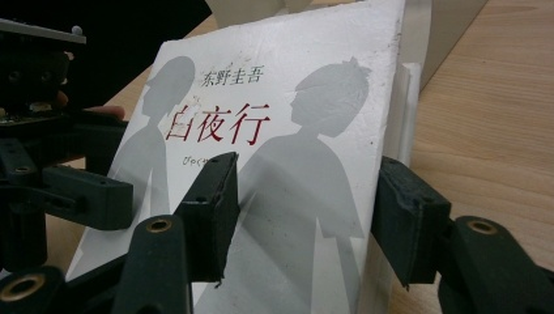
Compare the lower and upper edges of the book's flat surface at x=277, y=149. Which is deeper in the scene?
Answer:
Upper
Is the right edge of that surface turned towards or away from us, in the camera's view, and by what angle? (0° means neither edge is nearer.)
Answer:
30 deg towards
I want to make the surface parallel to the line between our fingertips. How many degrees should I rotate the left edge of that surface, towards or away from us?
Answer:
Turn it 28 deg towards us
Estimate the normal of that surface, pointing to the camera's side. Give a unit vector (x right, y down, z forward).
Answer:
[-0.47, -0.36, -0.80]
